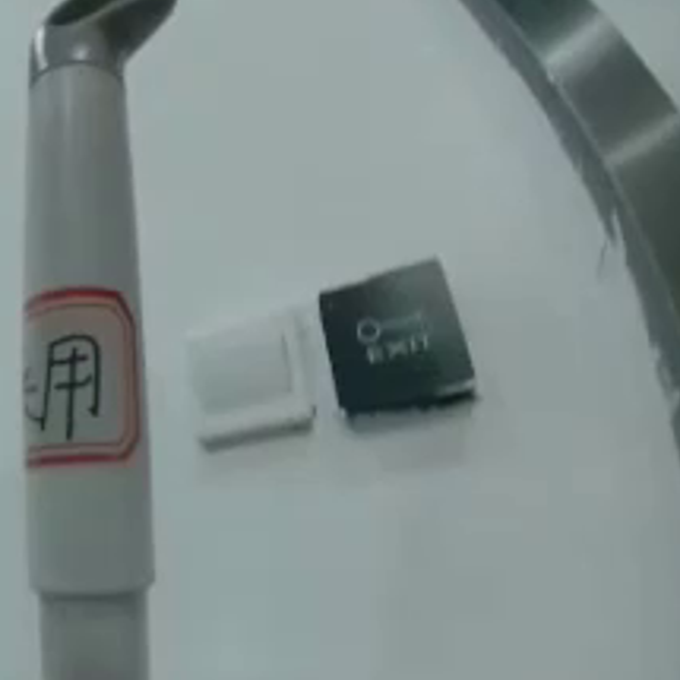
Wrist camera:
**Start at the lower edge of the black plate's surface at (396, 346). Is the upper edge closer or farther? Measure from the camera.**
farther

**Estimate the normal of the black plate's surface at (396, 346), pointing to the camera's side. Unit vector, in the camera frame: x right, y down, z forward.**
(-0.19, -0.36, -0.91)

